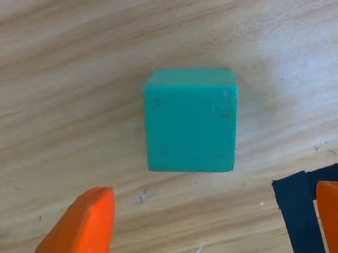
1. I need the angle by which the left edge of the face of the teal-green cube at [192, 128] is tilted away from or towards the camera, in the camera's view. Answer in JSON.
{"direction": "away", "degrees": 3}
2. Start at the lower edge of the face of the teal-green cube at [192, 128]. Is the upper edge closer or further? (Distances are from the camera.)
closer
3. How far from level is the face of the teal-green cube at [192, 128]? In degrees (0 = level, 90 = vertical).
1 degree
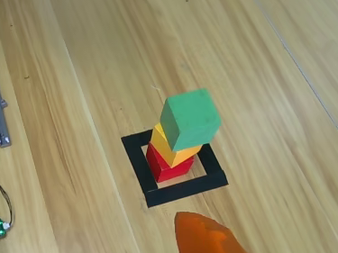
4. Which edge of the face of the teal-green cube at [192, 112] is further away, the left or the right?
the right edge
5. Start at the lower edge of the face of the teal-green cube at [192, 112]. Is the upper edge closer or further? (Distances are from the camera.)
further
